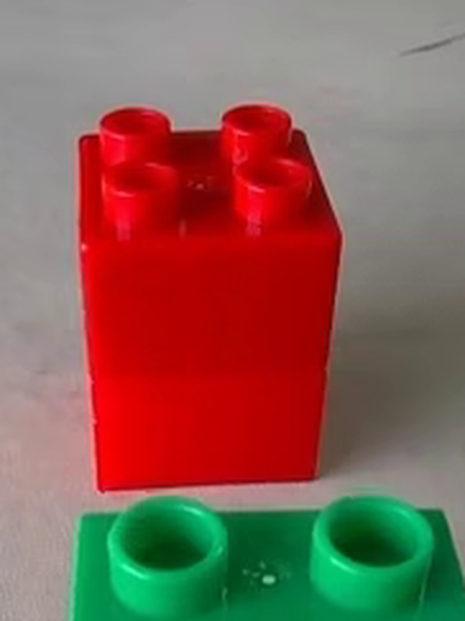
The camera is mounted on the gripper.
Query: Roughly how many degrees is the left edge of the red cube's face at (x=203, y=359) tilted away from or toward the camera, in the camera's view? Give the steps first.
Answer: Normal (right, down, forward): x=0.10, y=0.51, z=-0.85
Result: 6° toward
